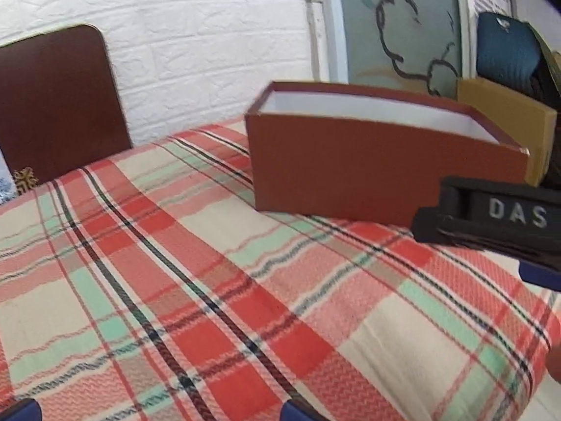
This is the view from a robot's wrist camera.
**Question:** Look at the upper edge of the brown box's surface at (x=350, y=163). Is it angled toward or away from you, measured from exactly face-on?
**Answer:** toward me

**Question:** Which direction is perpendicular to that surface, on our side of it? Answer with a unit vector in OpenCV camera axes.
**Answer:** (-0.17, 0.53, -0.83)

